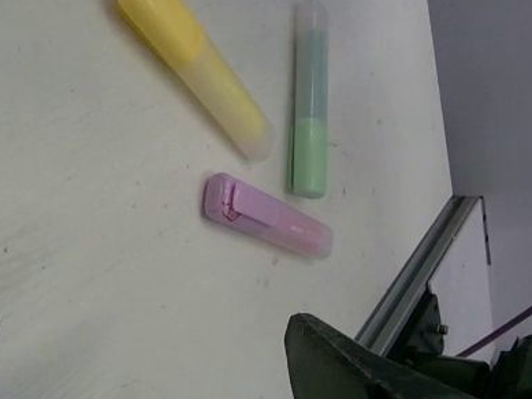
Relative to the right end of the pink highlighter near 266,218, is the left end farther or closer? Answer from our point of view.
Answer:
Closer.
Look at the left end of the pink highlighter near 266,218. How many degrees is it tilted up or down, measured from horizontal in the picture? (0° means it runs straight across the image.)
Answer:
25 deg up.
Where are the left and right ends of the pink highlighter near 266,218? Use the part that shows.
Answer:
203,189 and 331,249
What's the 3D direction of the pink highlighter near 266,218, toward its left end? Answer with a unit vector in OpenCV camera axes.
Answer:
(-0.52, -0.28, -0.81)
